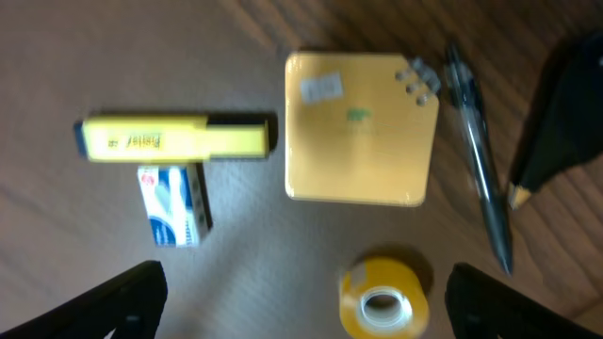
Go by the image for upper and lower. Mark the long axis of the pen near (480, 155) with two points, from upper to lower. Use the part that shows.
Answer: (453, 42) and (508, 274)
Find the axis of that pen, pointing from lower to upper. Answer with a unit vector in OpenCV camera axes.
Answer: [-0.37, -0.89, -0.26]
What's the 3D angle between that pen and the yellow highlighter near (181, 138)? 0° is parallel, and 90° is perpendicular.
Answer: 69°
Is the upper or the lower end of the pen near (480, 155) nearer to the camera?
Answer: Upper
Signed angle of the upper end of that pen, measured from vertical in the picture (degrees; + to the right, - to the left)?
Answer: -14
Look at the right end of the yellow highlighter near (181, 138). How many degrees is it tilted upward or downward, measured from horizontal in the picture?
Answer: 0°
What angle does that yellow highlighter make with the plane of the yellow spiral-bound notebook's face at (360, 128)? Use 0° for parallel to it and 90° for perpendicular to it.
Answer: 0°
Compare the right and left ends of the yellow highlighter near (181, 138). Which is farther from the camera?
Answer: Left
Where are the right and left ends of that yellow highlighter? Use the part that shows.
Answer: (267, 138) and (75, 138)
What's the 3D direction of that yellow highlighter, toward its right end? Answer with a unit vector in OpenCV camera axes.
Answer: [0.99, 0.01, -0.12]
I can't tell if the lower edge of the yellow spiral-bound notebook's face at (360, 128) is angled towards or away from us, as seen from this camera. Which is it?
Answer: Away
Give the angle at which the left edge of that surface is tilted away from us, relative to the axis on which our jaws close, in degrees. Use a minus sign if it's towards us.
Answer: 7
